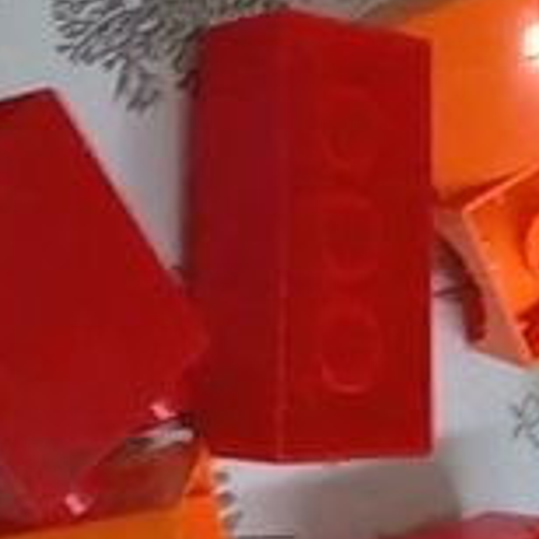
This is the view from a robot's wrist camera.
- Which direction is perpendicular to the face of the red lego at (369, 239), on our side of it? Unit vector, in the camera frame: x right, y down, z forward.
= (0.64, -0.01, -0.77)
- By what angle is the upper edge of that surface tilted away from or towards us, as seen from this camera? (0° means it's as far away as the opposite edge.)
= 2 degrees away
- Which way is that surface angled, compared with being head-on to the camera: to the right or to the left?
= right
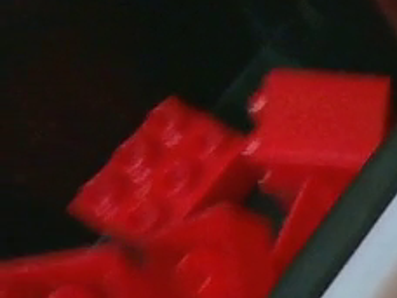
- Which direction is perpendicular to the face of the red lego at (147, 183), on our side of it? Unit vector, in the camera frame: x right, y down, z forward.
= (-0.31, -0.50, -0.81)
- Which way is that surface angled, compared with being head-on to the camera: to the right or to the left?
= left
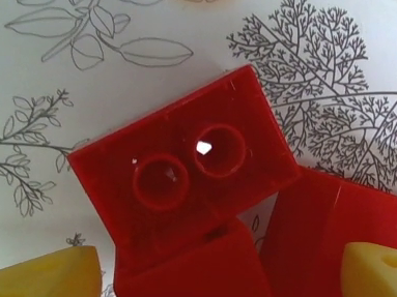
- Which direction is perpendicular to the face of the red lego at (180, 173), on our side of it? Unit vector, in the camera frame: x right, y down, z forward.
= (0.16, 0.14, -0.98)
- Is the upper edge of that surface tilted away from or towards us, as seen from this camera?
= towards
